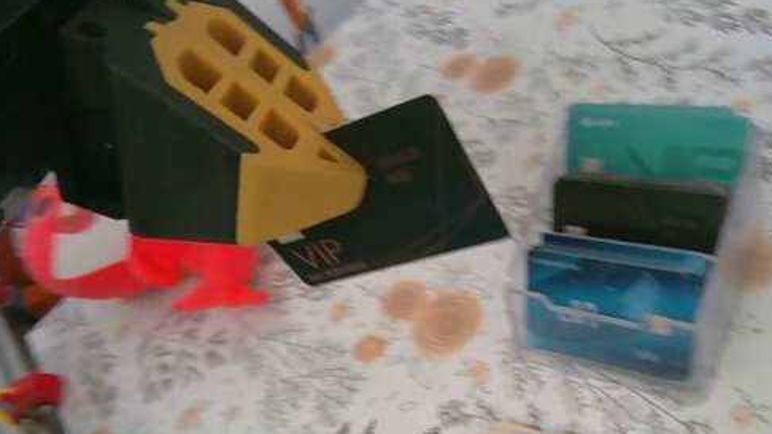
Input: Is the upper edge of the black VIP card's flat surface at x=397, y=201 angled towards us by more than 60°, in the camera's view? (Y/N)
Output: N
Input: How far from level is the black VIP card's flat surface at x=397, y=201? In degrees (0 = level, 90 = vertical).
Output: 78°.
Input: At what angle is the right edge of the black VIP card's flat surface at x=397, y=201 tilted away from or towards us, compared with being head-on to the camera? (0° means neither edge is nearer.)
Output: 16° towards.
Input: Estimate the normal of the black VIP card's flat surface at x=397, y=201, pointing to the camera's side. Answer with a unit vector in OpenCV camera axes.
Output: [-0.24, 0.62, -0.75]
